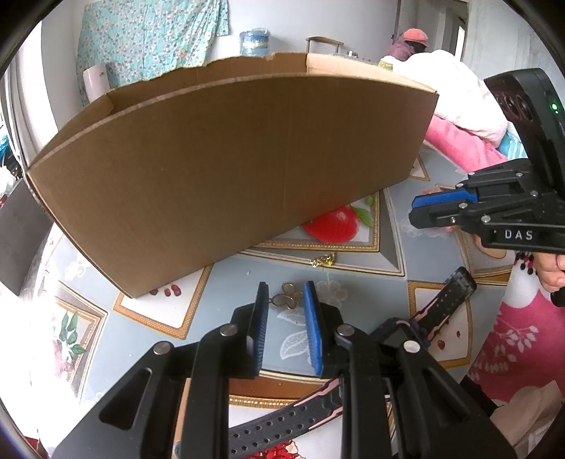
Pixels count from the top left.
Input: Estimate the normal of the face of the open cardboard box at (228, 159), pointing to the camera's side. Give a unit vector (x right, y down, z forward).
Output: [0.49, 0.69, -0.53]
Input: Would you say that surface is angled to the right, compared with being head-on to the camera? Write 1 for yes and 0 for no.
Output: 1
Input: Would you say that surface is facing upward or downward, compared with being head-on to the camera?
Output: downward
